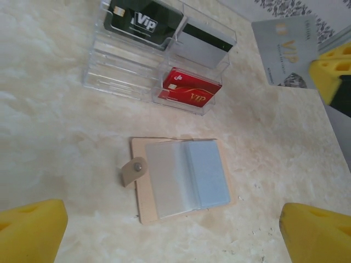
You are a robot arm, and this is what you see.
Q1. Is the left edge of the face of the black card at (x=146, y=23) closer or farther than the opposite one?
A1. closer

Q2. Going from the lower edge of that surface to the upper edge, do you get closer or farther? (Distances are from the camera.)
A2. closer

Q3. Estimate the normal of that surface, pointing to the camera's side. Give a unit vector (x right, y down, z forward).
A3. [0.23, 0.75, -0.62]

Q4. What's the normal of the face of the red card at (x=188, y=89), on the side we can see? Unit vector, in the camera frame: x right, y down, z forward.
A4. [0.19, 0.83, -0.53]

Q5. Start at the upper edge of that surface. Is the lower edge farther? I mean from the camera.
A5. yes

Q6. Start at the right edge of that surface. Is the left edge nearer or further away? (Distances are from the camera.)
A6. nearer

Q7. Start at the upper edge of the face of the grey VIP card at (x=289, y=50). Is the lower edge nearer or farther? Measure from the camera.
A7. farther

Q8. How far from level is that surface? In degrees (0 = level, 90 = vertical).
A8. 78 degrees

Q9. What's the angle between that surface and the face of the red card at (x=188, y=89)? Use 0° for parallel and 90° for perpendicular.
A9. 17 degrees

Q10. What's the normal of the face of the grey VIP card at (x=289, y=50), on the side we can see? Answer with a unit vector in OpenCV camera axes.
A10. [-0.05, 0.74, -0.67]

